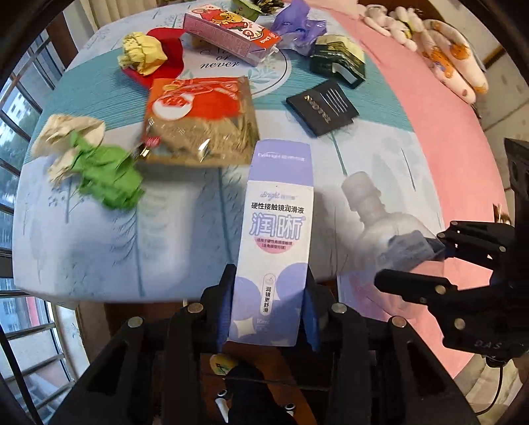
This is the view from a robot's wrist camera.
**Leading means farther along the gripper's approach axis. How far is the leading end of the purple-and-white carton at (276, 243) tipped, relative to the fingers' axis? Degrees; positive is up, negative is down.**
68

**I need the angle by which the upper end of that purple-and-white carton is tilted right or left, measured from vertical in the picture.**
right by 6°

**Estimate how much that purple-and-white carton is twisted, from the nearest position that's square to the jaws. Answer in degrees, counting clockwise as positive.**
6

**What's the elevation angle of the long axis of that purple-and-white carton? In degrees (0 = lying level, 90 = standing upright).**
7°

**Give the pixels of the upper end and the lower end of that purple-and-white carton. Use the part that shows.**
(286, 140) and (264, 345)

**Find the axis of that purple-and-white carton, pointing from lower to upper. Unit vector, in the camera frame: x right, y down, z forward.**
(0.11, -0.98, 0.14)

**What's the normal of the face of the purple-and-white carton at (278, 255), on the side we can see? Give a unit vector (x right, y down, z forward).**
(0.02, -0.13, -0.99)

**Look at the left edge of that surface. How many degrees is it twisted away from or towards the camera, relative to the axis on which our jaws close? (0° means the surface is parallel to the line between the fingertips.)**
0°

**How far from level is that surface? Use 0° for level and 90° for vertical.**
10°

